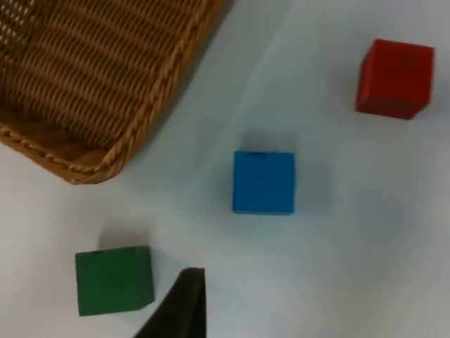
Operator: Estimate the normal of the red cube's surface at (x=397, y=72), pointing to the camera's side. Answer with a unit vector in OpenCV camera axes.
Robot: x=-0.07, y=-0.19, z=-0.98
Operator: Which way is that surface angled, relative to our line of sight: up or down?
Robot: up
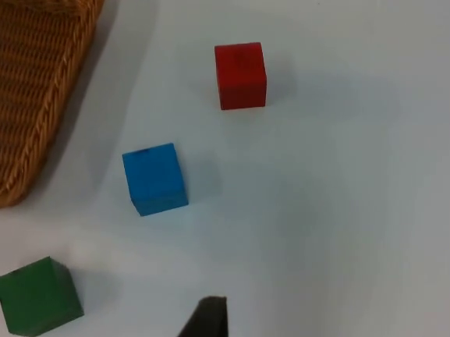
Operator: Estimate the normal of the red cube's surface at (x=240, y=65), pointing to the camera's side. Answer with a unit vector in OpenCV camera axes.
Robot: x=-0.04, y=-0.41, z=-0.91
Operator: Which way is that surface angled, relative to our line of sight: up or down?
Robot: up
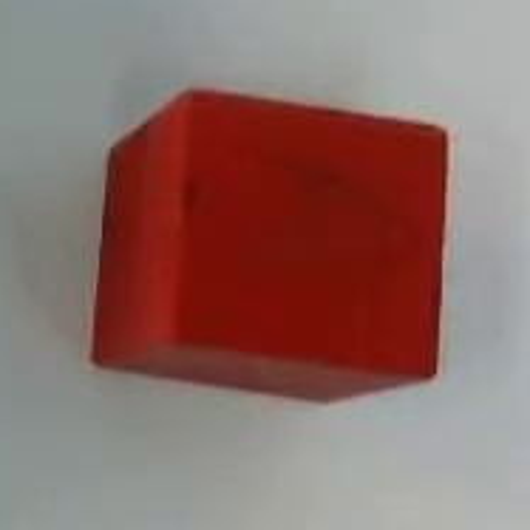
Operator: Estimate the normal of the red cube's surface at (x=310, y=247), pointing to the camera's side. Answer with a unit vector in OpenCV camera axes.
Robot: x=0.37, y=-0.18, z=-0.91
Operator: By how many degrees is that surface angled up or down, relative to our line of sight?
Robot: 12 degrees up
